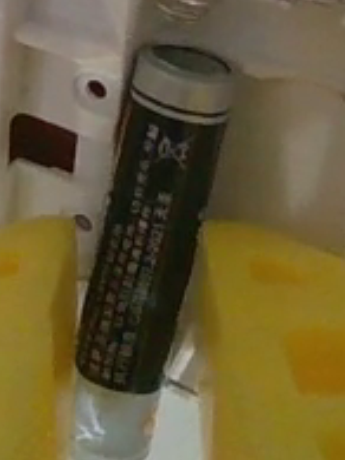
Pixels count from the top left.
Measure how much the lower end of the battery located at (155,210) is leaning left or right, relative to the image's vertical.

12° left

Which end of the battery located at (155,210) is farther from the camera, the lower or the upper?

the lower end

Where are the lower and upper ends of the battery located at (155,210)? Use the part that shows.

(116,391) and (190,46)

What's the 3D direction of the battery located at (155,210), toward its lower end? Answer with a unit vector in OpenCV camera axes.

[-0.20, 0.83, 0.52]

